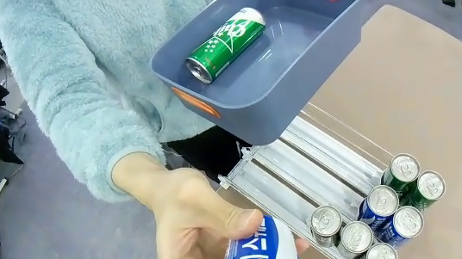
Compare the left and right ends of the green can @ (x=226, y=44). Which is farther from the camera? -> the right end
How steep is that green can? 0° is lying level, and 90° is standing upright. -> 0°
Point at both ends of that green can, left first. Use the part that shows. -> (x=194, y=76) and (x=260, y=13)
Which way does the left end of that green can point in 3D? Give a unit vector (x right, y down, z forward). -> [-0.62, 0.74, -0.25]
